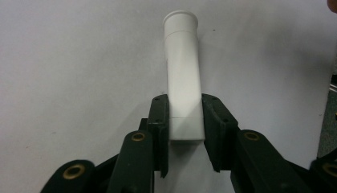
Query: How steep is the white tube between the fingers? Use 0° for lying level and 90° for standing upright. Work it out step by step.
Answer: Ends: lower x=190, y=141; upper x=176, y=11
Axis, upper to lower (right, down, forward): (0.05, 0.90, -0.44)
Up: (0.05, -0.44, -0.90)
Result: 1°
